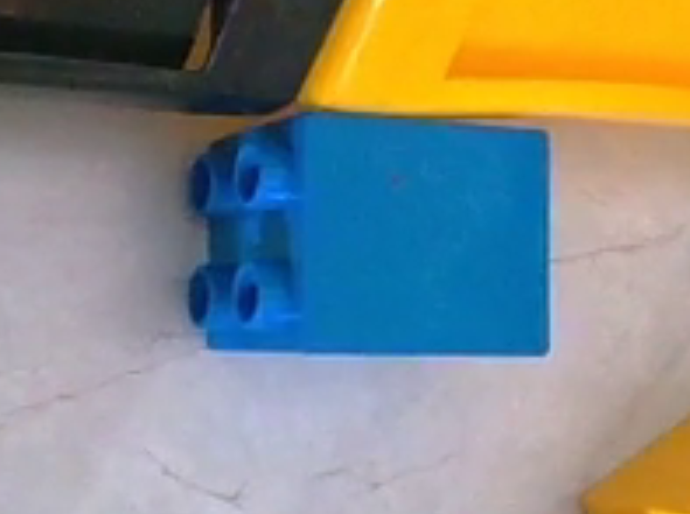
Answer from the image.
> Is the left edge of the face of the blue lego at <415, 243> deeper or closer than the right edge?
Closer.
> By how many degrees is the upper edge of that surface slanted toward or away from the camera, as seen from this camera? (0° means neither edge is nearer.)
4 degrees away.
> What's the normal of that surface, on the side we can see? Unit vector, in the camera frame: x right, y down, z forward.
x=0.47, y=-0.05, z=-0.88
